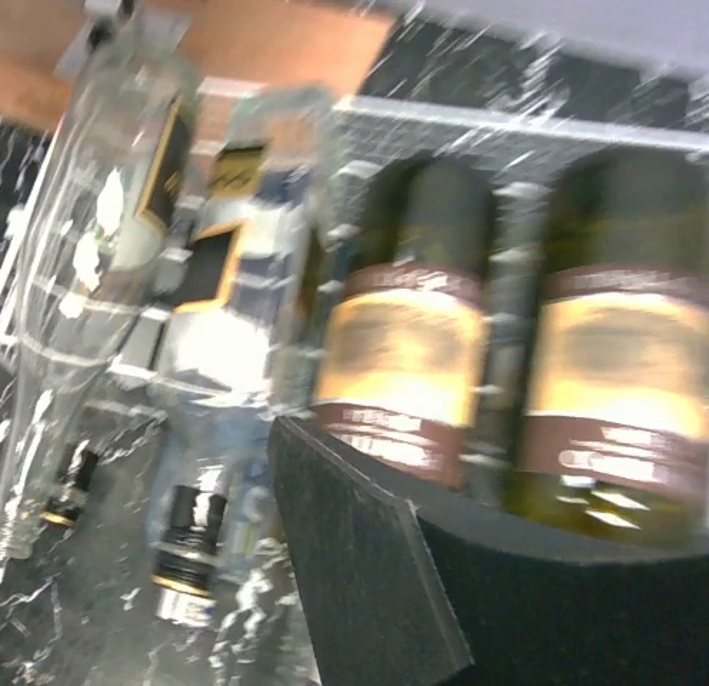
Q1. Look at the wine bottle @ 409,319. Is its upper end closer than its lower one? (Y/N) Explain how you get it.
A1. Ends: upper 430,156; lower 389,476
Axis, lower to upper (right, down, forward): (0.13, -0.90, 0.40)
Result: N

